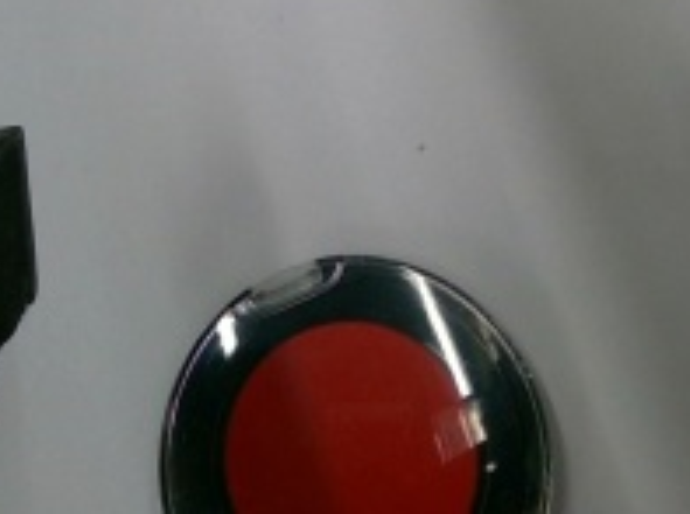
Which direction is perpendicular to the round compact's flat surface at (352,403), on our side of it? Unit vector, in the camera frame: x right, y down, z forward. [0.02, -0.18, -0.98]
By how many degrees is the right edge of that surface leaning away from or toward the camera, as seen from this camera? 1 degree away
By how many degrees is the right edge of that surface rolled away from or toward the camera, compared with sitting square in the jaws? 1 degree toward
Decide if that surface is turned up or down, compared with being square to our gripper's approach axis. up
